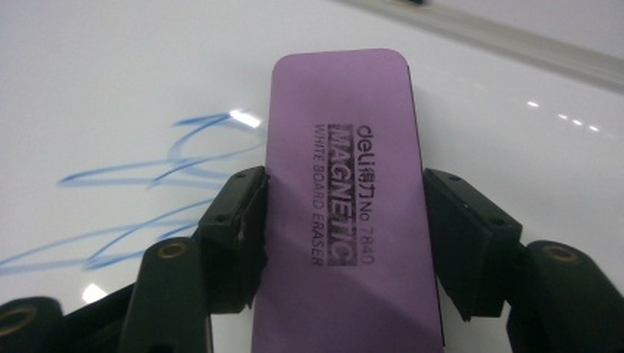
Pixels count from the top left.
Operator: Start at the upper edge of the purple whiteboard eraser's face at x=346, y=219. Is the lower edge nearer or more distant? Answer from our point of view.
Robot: nearer
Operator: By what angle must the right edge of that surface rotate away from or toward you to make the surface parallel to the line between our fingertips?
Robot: turn it away from me by 6 deg
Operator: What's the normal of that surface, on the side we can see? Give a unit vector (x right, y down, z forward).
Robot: x=-0.09, y=-0.30, z=-0.95
